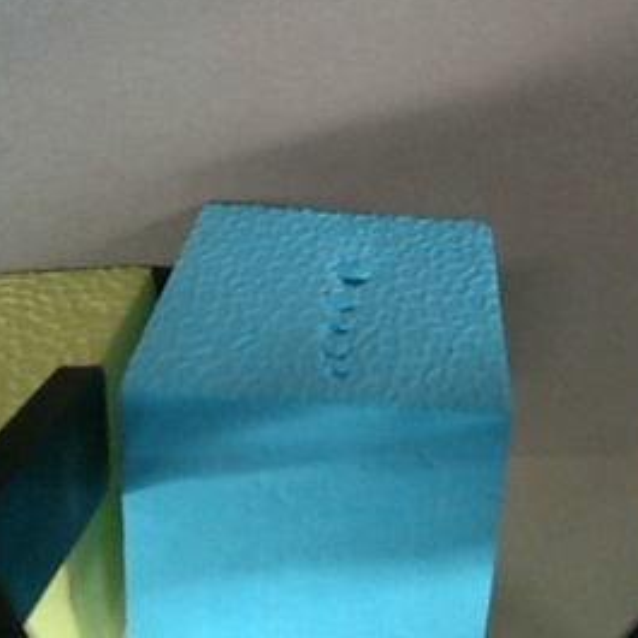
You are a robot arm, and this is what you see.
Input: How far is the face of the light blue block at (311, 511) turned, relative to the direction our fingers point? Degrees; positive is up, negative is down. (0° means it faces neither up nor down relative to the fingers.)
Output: -12
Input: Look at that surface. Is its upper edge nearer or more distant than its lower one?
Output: Nearer.
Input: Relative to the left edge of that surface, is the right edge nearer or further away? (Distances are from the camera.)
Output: Nearer.
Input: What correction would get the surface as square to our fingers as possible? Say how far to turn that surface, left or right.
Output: 0 degrees.
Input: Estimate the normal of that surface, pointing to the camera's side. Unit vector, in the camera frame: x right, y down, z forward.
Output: [-0.12, 0.53, -0.84]
